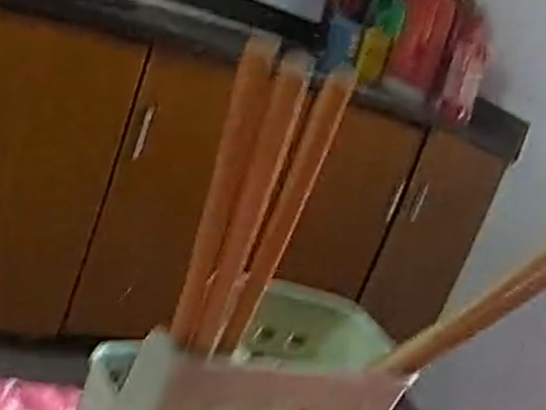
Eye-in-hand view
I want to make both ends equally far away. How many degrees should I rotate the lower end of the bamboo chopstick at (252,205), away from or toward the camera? turn it 43° toward the camera
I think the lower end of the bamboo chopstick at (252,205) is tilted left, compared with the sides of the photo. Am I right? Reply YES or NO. YES
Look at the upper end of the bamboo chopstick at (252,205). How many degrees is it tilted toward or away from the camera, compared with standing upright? 28° toward
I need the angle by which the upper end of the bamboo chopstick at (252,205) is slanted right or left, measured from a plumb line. 3° left
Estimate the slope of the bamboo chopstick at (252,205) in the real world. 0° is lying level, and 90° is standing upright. 62°
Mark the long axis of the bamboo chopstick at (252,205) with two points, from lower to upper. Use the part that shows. (199,351) and (297,58)
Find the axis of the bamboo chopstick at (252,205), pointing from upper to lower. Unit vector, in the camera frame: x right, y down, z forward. (-0.27, 0.71, 0.65)
